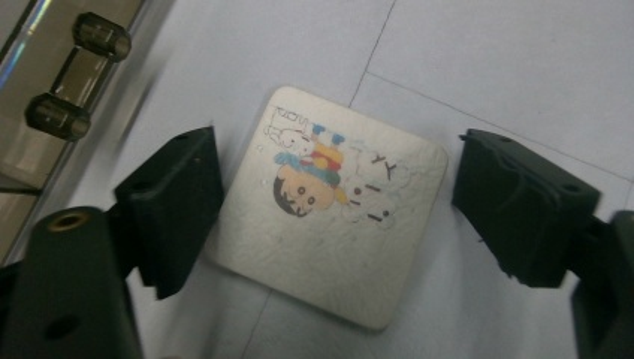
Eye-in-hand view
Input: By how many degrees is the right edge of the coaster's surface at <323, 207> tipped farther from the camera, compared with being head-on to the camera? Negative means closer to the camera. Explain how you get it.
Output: Normal (right, down, forward): x=0.01, y=-0.10, z=-0.99
Result: 2
